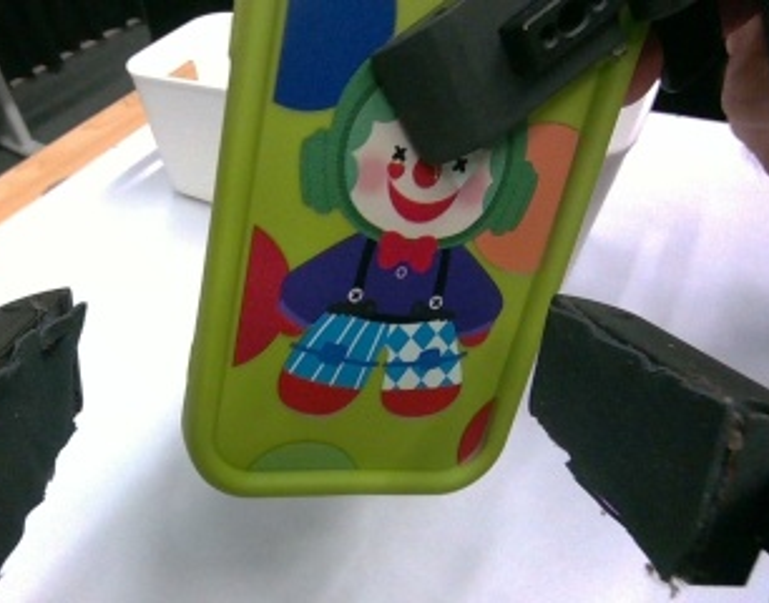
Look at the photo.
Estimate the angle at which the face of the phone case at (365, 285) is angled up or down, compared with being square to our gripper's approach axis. down by 2 degrees
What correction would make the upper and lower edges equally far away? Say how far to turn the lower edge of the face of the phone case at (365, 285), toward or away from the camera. turn it toward the camera by 20 degrees
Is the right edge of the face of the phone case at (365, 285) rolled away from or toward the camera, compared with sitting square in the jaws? away from the camera
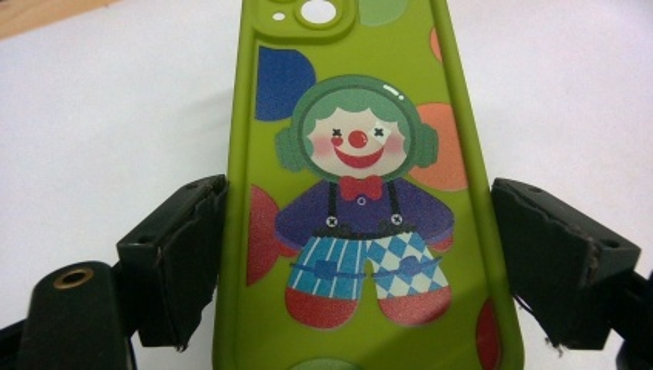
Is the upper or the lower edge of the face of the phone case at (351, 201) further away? the upper edge
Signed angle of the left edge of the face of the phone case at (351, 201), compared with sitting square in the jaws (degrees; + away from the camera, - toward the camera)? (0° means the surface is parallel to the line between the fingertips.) -2
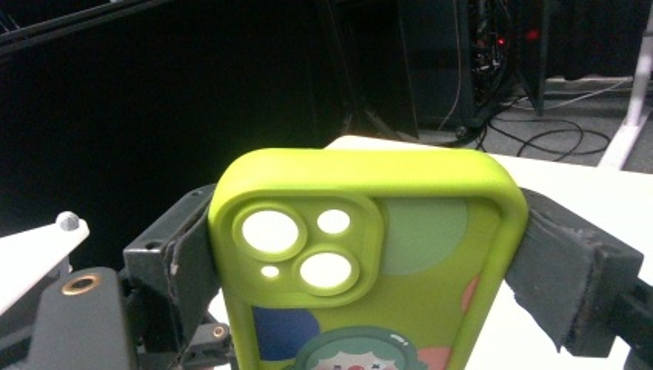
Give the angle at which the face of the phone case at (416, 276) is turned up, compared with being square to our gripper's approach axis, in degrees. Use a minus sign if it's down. -9
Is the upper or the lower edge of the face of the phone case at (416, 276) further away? the lower edge
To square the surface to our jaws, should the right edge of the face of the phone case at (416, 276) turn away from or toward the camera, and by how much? turn it toward the camera by 3 degrees
